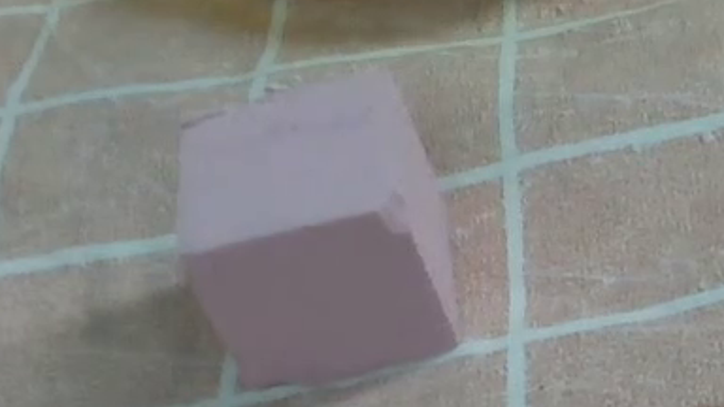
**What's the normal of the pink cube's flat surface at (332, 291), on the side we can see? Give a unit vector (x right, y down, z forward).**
x=0.01, y=0.69, z=-0.72

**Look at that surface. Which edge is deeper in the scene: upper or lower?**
the lower edge

